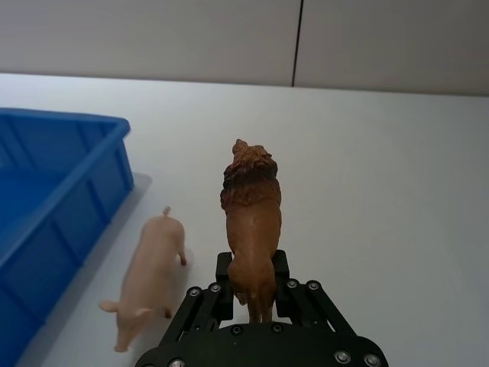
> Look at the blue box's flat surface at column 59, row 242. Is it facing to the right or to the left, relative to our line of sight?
to the right
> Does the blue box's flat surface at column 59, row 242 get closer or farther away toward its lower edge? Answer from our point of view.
farther away
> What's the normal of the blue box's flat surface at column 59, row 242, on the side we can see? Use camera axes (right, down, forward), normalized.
x=0.99, y=0.16, z=-0.05
